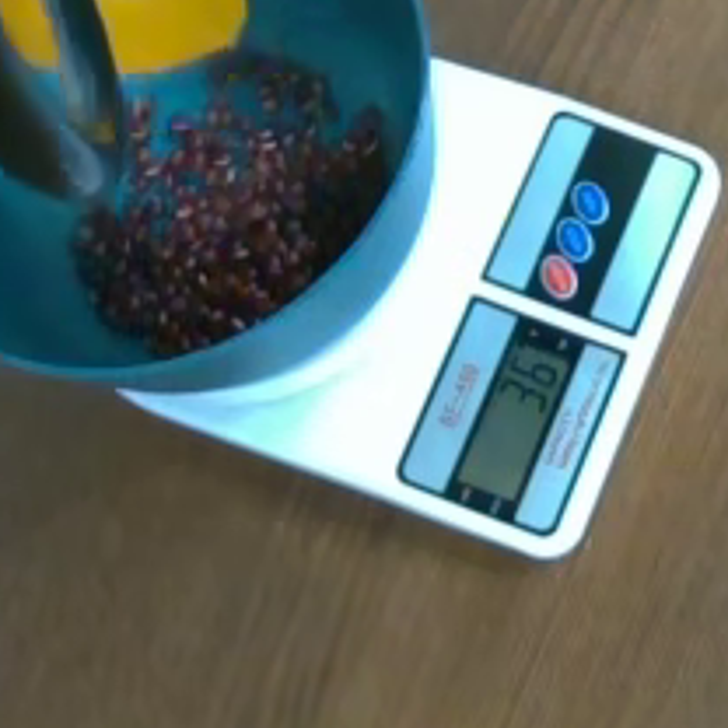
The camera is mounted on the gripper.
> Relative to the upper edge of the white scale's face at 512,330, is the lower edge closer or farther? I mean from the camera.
closer
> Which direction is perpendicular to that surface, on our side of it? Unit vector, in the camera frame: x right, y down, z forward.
(-0.22, -0.32, -0.92)
